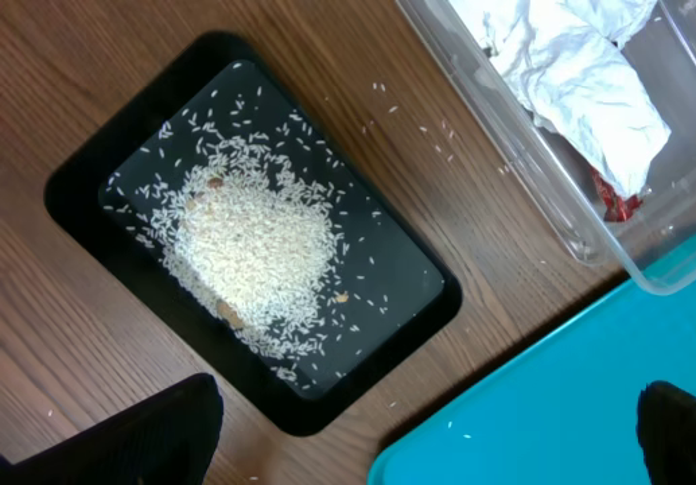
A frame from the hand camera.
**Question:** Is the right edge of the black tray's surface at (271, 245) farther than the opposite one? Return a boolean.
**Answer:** false

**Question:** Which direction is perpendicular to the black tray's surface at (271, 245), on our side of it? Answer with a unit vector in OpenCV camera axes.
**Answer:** [-0.10, 0.17, -0.98]

